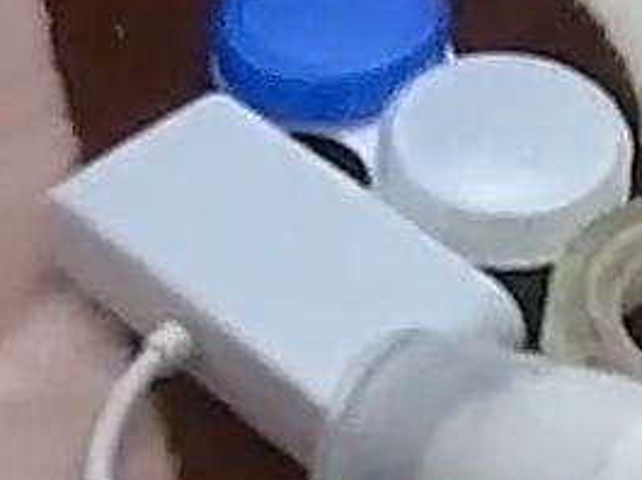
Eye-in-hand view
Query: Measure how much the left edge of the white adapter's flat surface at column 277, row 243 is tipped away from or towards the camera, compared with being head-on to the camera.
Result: 2 degrees away
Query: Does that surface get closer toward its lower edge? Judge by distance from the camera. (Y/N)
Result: Y
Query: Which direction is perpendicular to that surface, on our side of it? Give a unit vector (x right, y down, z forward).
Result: x=0.00, y=-0.73, z=-0.68
